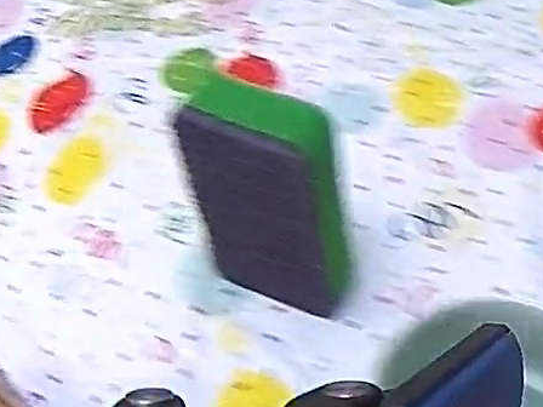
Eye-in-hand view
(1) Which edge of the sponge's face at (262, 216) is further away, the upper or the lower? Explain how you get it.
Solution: Normal (right, down, forward): (-0.49, 0.69, -0.54)
Result: lower
